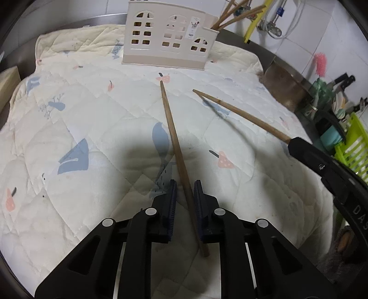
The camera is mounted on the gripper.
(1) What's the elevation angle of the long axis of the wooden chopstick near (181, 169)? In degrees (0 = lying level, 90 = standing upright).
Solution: 1 degree.
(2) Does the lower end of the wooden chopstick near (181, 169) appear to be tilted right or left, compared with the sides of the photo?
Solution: Right.
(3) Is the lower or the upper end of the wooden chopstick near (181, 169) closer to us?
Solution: Lower.
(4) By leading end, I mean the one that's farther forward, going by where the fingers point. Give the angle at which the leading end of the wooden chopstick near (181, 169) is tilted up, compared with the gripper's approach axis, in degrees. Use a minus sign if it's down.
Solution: 44
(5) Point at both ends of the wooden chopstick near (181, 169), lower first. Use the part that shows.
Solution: (204, 257) and (161, 80)
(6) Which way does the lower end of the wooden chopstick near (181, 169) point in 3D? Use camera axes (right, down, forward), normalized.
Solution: [0.23, 0.84, -0.49]
